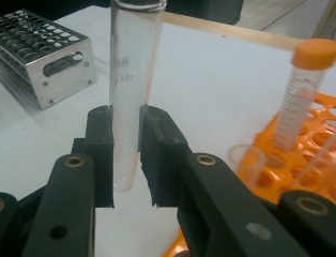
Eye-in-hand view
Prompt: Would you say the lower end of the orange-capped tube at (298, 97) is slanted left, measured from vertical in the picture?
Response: yes

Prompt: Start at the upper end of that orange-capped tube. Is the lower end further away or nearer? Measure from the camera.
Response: further away

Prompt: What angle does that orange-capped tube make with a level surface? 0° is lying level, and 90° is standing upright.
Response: 82°

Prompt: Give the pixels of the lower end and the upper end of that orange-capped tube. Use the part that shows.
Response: (280, 149) and (319, 39)

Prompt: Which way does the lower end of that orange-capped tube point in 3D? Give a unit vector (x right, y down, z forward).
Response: x=0.08, y=0.73, z=0.68

